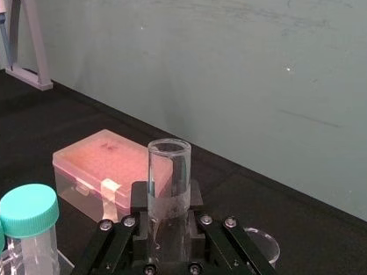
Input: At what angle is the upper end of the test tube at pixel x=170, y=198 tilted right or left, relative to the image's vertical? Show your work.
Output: Ends: upper x=173, y=139; lower x=167, y=264
Result: 3 degrees right
